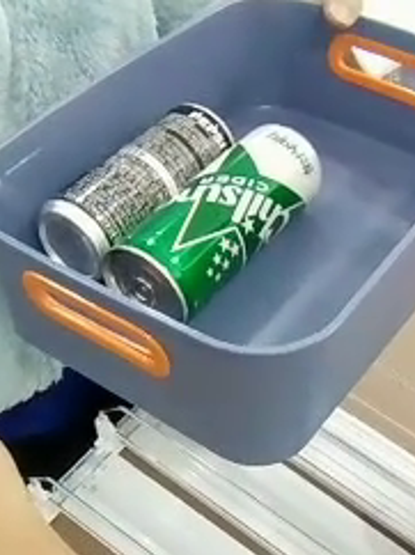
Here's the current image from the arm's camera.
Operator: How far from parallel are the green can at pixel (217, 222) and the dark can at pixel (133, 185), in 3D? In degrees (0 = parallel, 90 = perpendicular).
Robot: 2 degrees
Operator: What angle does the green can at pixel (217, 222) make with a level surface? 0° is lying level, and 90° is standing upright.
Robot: 2 degrees
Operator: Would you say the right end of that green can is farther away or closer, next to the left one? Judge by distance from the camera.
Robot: farther away
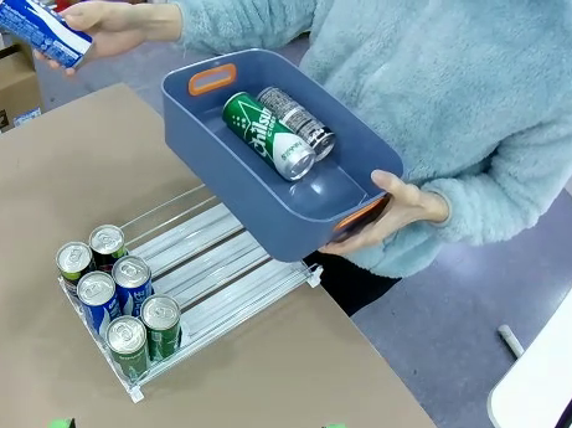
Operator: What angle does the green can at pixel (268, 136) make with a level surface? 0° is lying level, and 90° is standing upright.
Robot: 1 degree
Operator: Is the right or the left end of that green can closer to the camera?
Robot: right
